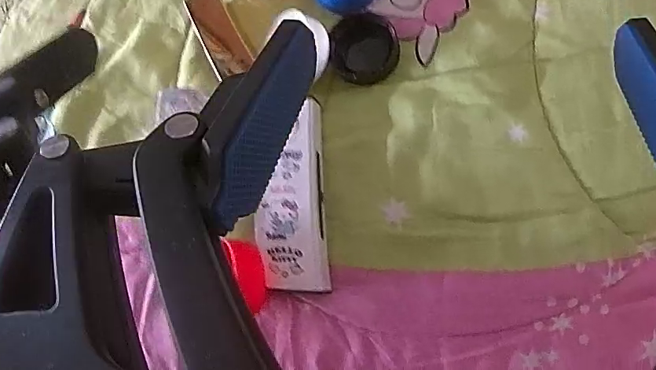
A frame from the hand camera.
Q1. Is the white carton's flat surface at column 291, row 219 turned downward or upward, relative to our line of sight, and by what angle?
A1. up by 5 degrees

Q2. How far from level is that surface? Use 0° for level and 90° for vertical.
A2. 2 degrees

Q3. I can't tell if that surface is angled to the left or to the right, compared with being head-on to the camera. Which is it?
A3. left

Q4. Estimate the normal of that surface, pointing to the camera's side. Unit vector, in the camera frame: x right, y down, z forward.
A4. [-0.31, -0.15, -0.94]

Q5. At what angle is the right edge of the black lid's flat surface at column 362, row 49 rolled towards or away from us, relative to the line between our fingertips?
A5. towards by 10 degrees

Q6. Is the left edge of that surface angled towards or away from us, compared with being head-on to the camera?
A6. away

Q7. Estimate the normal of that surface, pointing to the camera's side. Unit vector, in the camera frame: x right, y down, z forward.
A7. [-0.42, -0.03, -0.91]

